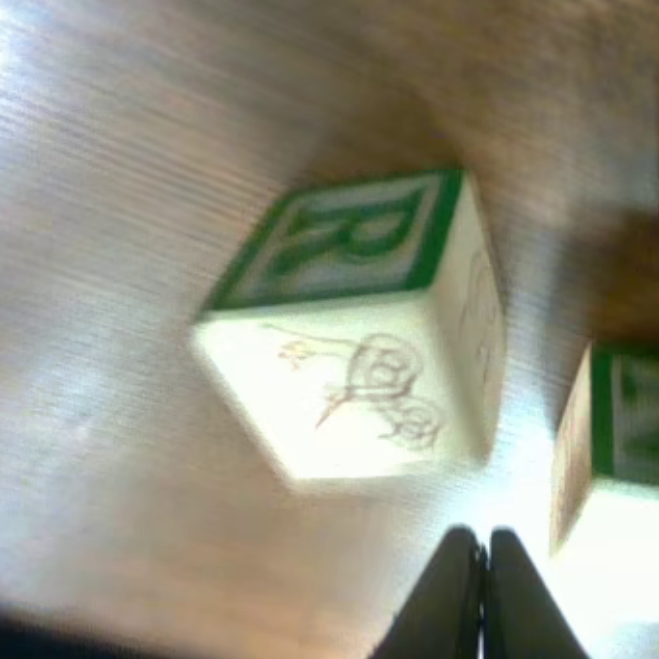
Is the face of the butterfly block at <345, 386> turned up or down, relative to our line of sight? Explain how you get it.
Normal (right, down, forward): [-0.27, 0.62, -0.74]
Result: Down
